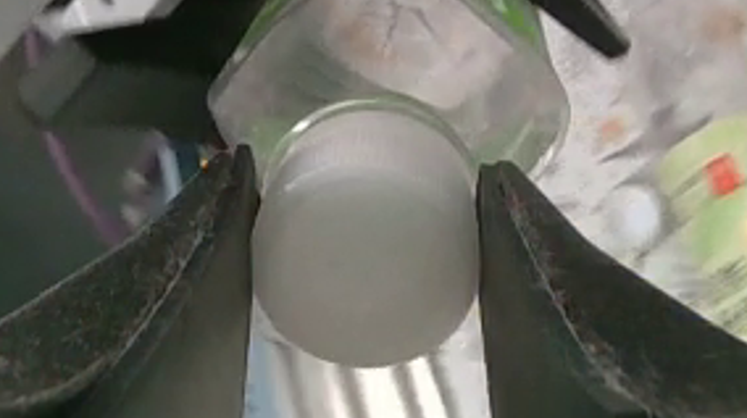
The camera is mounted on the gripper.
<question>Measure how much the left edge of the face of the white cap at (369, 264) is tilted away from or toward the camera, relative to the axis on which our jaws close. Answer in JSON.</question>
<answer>{"direction": "toward", "degrees": 2}</answer>
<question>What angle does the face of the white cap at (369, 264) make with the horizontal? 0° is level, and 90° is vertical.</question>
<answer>51°</answer>
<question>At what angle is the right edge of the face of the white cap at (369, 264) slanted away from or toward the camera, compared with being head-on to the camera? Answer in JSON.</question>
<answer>{"direction": "away", "degrees": 1}</answer>
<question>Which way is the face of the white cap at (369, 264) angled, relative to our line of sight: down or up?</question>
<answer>Down</answer>
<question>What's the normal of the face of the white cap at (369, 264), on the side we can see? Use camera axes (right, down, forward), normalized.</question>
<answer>(0.02, 0.39, -0.92)</answer>
